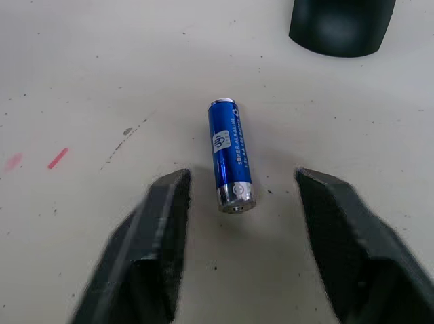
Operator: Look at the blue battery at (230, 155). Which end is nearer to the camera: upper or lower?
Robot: The lower end.
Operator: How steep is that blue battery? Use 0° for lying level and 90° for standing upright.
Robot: 1 degree.
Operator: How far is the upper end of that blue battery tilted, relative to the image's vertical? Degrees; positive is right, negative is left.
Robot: -9
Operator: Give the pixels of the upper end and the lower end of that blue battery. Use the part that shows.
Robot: (220, 98) and (239, 213)
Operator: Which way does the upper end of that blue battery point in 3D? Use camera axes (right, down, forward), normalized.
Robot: (-0.12, -0.87, 0.48)
